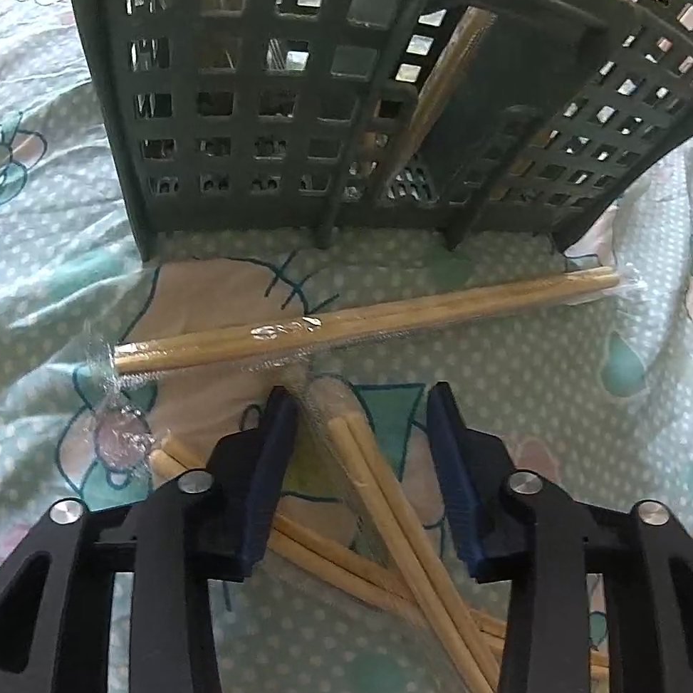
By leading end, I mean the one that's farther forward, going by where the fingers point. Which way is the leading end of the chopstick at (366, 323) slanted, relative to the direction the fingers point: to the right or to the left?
right
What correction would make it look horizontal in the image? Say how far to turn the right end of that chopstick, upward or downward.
turn it down by 10°
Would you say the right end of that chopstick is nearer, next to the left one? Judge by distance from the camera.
no
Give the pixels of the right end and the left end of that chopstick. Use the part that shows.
(618, 276) and (113, 363)
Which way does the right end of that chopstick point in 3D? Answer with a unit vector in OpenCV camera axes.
x=0.94, y=-0.17, z=0.30
